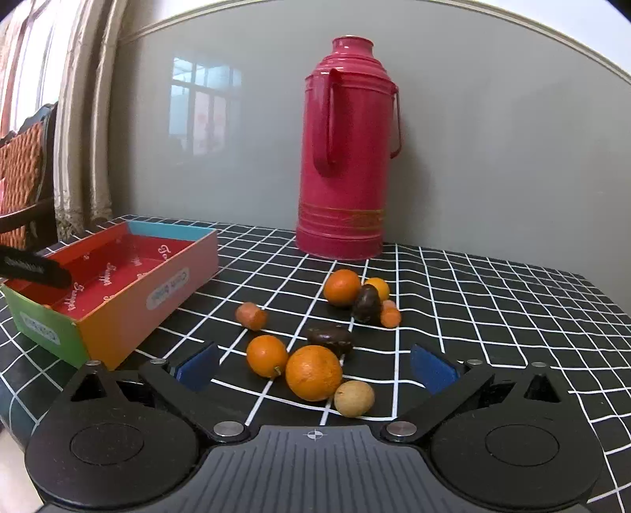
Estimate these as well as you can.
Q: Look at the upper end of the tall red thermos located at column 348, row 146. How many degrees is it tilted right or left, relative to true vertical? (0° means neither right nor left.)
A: 1° right.
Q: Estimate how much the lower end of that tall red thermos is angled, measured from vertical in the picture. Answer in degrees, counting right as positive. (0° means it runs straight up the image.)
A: -6
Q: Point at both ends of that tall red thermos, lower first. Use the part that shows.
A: column 335, row 259 and column 357, row 36
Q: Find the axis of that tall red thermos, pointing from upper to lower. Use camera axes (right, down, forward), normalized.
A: (-0.08, 0.93, 0.35)
